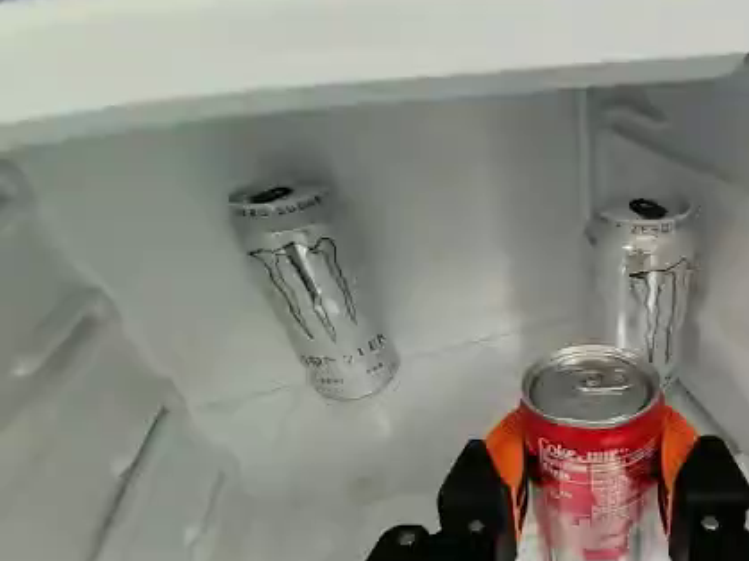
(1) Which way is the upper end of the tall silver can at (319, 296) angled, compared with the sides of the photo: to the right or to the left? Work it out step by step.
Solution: Ends: upper (265, 184); lower (366, 394)
Result: left
